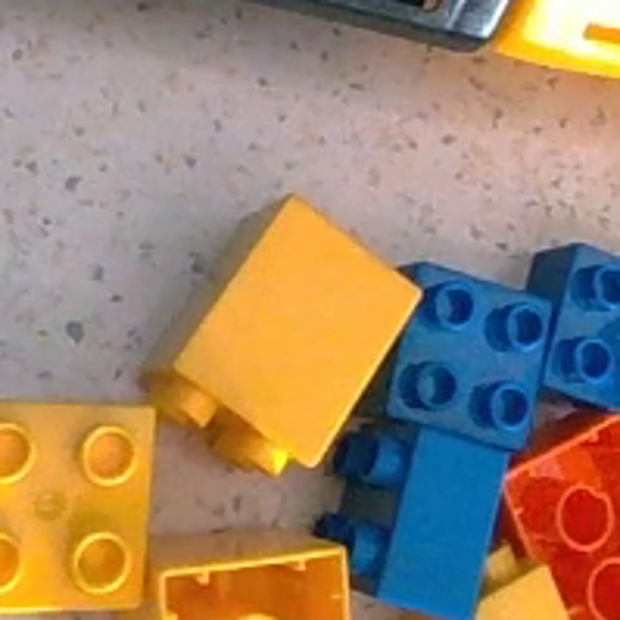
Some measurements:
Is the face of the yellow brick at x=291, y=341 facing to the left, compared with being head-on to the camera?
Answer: no
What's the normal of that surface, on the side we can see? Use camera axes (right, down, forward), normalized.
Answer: (0.29, -0.07, -0.95)
